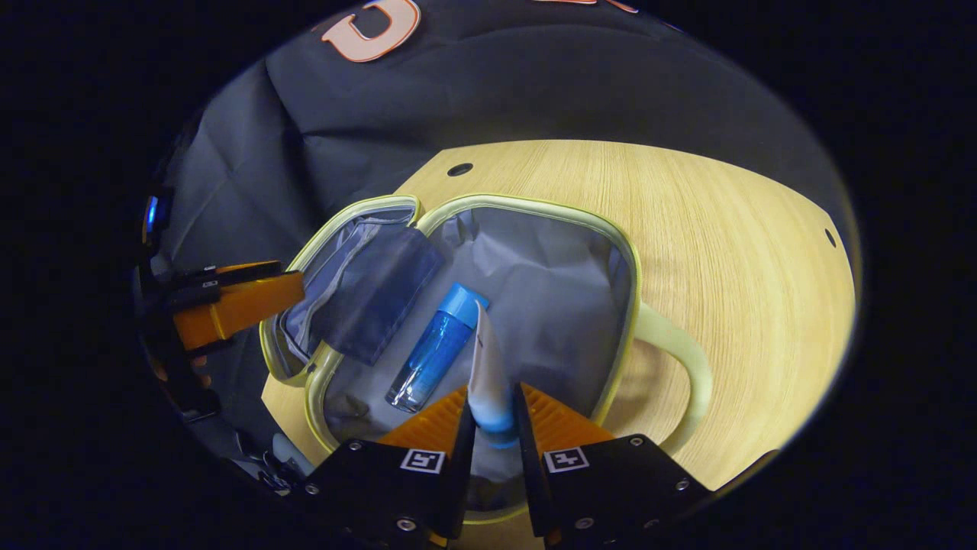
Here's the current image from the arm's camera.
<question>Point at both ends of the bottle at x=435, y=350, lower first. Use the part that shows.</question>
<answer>x=400, y=409 and x=472, y=291</answer>
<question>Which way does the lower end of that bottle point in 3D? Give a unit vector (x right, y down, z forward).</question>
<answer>(-0.46, 0.85, -0.26)</answer>
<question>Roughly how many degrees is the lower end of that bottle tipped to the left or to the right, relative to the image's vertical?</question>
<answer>31 degrees left</answer>
